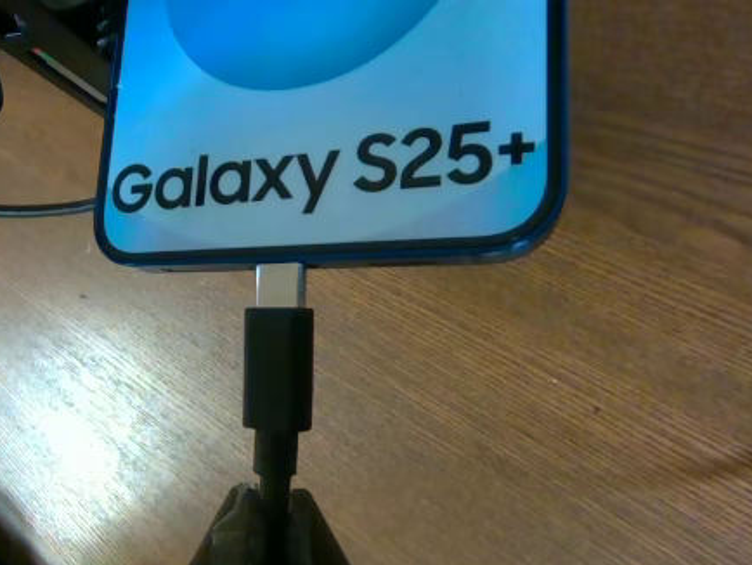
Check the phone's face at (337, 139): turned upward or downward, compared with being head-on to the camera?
Up.
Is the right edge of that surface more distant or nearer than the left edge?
Nearer.
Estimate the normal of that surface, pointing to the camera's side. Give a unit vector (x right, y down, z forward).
x=-0.20, y=-0.19, z=-0.96
